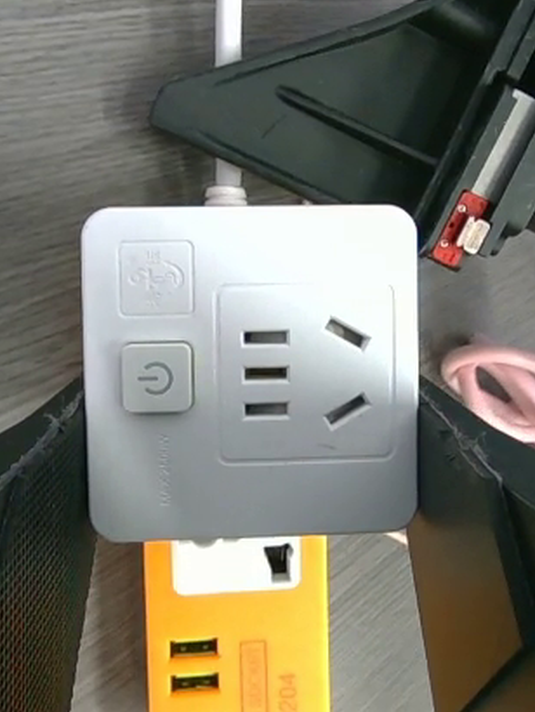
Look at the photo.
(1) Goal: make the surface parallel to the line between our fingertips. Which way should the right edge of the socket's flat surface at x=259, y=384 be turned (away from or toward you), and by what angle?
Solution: Turn it 3 deg toward me
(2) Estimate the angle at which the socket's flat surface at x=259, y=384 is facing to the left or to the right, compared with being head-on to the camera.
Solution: 2 deg to the right
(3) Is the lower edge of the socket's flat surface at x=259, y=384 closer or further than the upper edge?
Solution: Further
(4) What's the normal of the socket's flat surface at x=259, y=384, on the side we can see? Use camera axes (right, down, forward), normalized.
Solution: [0.05, 0.12, -0.99]
